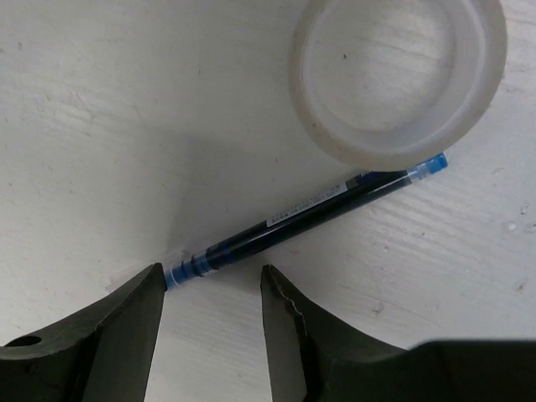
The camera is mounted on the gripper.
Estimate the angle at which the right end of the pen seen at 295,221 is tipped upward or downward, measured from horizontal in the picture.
24 degrees upward
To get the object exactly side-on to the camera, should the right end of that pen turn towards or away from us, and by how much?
turn it 18 degrees away from us
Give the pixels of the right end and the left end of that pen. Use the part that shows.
443,154 and 164,280
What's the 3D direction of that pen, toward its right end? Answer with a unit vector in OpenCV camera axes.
x=0.86, y=-0.42, z=-0.30
